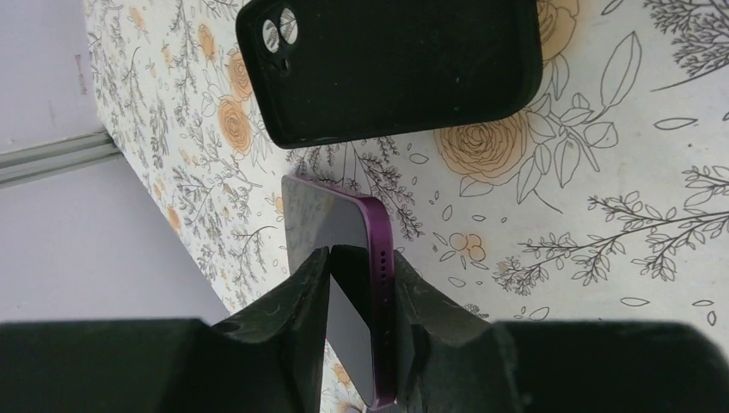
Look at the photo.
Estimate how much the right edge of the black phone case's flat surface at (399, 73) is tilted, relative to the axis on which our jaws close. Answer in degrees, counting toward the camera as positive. 41
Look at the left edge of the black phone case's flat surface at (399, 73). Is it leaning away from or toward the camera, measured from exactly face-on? away
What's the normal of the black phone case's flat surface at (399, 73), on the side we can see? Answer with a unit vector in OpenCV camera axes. (-0.66, 0.33, -0.68)
